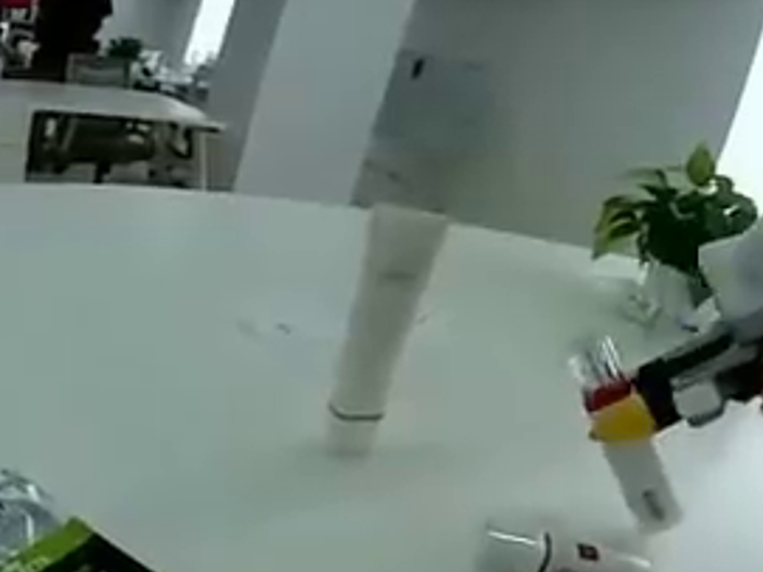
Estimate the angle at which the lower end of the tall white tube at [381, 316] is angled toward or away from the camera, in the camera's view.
Away from the camera by 19°
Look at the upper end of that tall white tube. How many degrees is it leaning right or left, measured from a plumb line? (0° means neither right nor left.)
0°
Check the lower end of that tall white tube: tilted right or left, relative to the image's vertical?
Left
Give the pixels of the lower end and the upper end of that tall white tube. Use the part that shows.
[348, 425] and [415, 208]
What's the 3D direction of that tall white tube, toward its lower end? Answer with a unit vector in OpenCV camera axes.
(-0.28, 0.92, 0.26)
